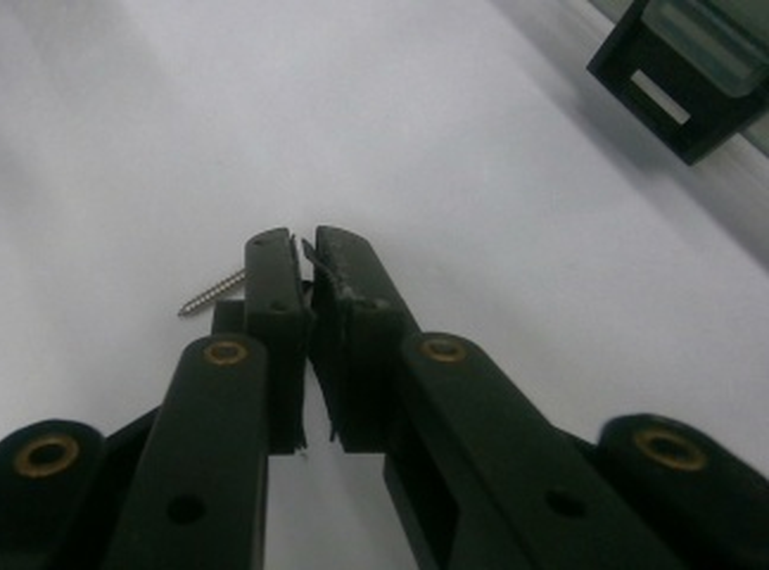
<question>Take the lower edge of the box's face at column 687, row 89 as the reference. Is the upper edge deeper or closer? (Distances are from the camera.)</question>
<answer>Closer</answer>
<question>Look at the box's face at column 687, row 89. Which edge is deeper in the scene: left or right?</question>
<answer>The left edge</answer>
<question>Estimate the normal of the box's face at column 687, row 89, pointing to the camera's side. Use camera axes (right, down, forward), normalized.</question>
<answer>[-0.83, 0.51, -0.24]</answer>
